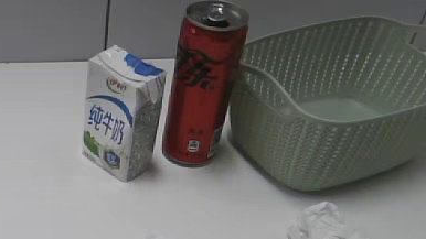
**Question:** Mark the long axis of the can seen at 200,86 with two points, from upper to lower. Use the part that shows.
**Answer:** 216,0 and 186,165

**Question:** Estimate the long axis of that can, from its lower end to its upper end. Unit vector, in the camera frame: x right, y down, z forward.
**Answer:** [0.14, -0.82, -0.55]

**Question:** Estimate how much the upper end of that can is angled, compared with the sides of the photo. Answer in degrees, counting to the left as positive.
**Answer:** -10

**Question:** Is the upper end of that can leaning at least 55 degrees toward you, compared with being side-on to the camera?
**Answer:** No

